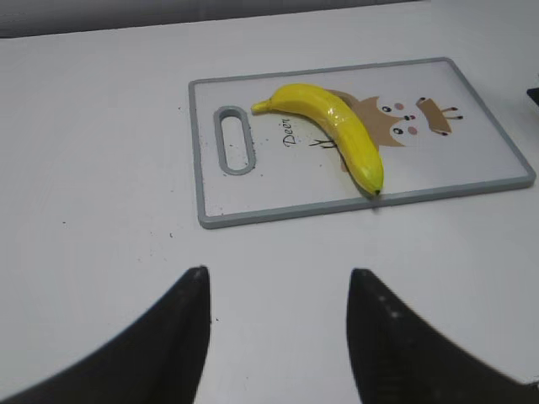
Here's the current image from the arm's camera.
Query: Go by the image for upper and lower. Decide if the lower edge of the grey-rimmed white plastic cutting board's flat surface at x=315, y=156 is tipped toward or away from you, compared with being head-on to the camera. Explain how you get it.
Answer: Normal (right, down, forward): (0.00, -0.58, -0.81)
Result: toward
